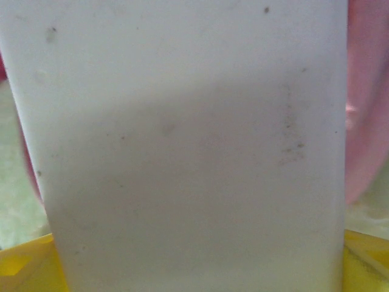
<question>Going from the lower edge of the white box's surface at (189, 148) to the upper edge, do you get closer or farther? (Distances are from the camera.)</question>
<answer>Closer</answer>
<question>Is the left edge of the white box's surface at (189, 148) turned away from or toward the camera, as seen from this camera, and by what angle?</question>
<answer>Away by 1°</answer>
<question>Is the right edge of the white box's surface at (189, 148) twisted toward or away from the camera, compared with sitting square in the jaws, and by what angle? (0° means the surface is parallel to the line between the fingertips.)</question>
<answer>Away by 1°</answer>
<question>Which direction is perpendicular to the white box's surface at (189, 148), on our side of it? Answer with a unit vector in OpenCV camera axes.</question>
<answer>[0.00, 0.17, -0.99]</answer>
